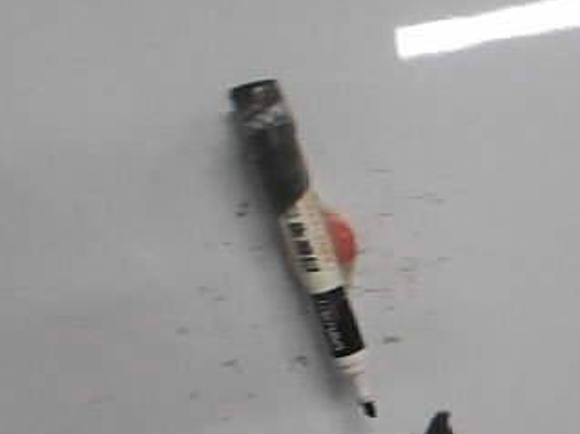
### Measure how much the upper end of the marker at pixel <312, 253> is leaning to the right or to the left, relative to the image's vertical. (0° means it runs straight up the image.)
20° to the left

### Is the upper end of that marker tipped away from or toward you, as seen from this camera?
toward me

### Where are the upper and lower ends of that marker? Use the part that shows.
<251, 82> and <371, 417>

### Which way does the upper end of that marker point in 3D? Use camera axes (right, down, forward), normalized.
(-0.33, -0.93, -0.14)

